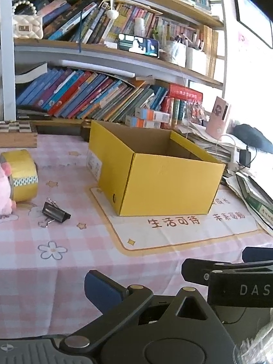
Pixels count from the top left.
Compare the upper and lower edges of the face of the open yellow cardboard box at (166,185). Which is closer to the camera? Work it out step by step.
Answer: Normal (right, down, forward): (0.43, 0.48, -0.76)
Result: The upper edge.
